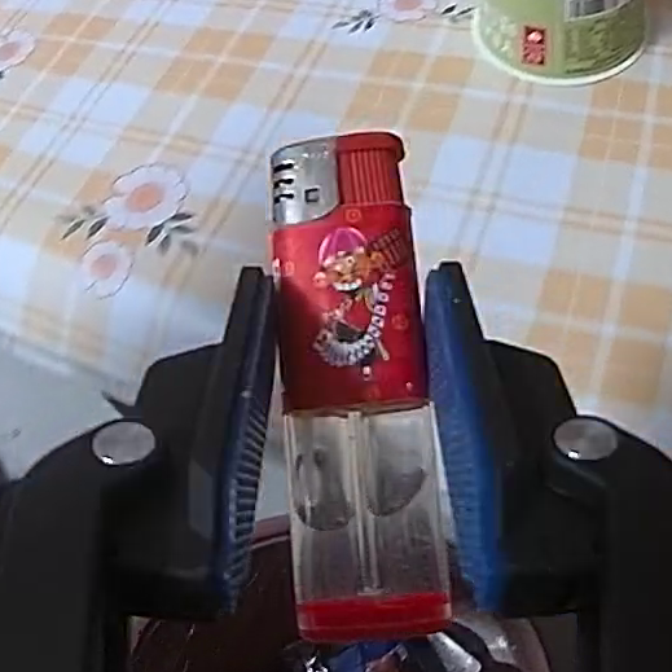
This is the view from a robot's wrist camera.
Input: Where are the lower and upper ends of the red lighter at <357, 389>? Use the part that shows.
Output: <388, 638> and <327, 136>
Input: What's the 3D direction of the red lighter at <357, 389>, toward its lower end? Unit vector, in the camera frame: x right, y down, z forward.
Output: [0.11, 0.98, -0.17]
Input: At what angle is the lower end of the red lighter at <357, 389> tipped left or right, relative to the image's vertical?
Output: 7° right
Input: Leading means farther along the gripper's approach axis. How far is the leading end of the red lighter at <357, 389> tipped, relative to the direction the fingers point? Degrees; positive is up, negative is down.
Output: 48
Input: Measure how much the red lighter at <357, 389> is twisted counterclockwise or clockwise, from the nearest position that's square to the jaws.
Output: 9° counterclockwise
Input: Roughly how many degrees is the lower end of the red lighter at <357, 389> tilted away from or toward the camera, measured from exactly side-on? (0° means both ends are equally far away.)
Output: 6° toward the camera
